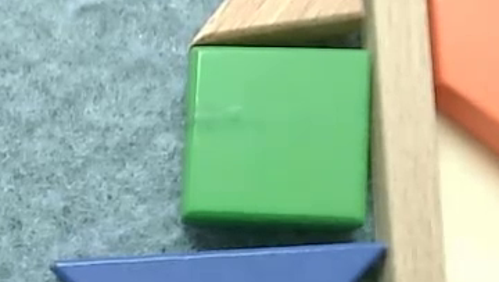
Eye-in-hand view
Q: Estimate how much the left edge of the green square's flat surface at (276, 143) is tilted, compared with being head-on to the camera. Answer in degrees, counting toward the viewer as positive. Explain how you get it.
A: Normal (right, down, forward): x=0.17, y=-0.29, z=-0.94
Result: 12
